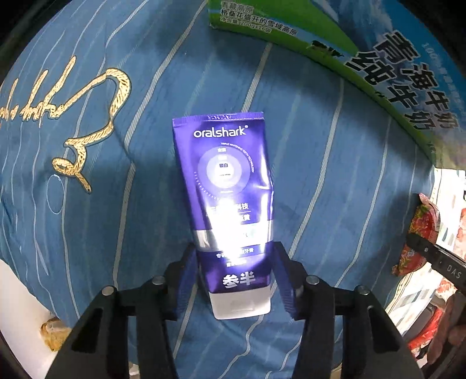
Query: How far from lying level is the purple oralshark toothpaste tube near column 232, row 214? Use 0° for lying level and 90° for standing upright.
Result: 3 degrees
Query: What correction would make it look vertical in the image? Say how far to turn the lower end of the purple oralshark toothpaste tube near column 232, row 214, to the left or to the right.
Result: Turn it 6 degrees left
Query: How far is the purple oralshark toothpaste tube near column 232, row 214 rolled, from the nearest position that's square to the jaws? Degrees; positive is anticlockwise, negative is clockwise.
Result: 6
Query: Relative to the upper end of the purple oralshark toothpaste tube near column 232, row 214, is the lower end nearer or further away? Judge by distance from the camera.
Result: Further away
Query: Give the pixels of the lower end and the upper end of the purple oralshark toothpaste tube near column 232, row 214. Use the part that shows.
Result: column 244, row 316 and column 222, row 110
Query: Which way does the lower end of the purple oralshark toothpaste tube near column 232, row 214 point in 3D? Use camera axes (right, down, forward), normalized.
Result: (0.10, 0.98, 0.16)
